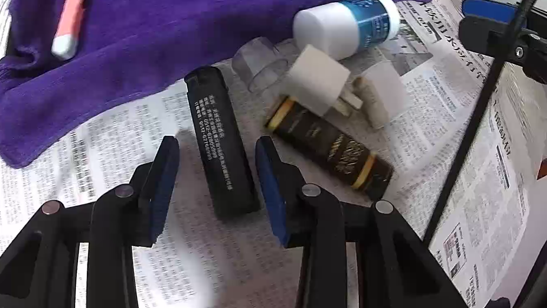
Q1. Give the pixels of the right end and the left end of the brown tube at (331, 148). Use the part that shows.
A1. (387, 188) and (274, 108)

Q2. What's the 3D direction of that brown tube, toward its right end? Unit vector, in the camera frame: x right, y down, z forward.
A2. (0.80, 0.59, 0.01)

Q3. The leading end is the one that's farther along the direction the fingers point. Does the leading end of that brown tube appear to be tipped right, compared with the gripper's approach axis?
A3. no

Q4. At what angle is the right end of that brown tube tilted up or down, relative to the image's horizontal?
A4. down by 35 deg

